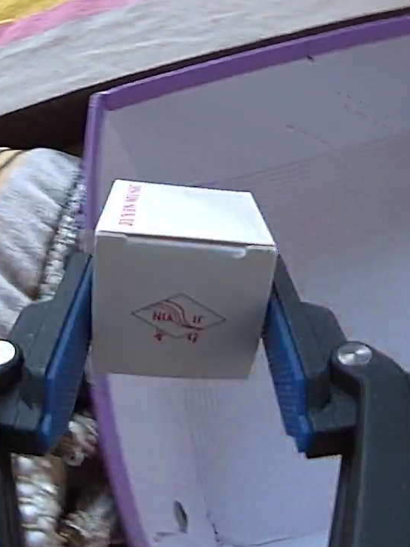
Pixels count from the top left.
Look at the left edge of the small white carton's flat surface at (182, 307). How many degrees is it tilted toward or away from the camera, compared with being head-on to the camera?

Away from the camera by 4 degrees.

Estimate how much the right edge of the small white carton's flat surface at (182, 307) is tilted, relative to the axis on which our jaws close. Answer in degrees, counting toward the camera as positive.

4

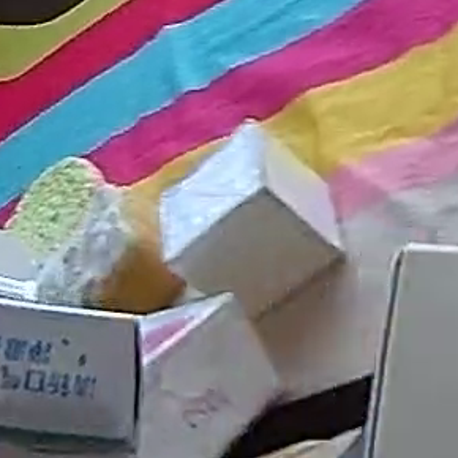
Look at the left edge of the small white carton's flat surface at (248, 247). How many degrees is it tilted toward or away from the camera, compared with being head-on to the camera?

Toward the camera by 8 degrees.

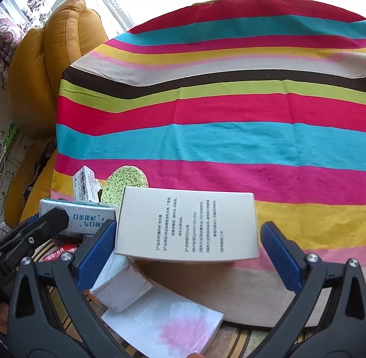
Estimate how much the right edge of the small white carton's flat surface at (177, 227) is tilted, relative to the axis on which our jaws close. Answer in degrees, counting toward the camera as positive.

-2

